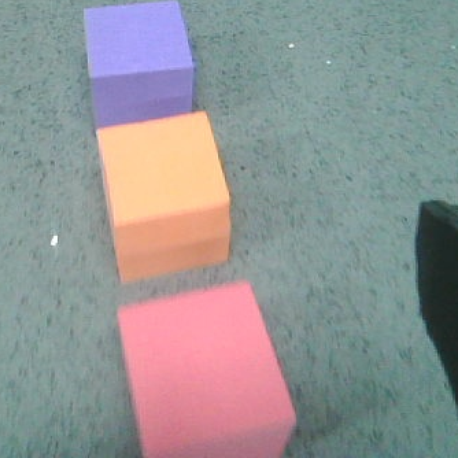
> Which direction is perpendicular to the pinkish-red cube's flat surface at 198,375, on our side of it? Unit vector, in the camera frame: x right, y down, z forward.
x=0.06, y=-0.50, z=-0.86
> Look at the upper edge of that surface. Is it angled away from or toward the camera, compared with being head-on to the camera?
away from the camera
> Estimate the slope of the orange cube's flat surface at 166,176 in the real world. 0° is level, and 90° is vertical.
1°
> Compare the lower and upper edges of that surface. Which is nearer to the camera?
the lower edge
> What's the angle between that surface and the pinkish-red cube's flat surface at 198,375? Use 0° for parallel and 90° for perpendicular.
1°
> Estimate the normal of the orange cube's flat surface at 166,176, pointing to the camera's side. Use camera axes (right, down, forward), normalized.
x=0.05, y=-0.51, z=-0.86
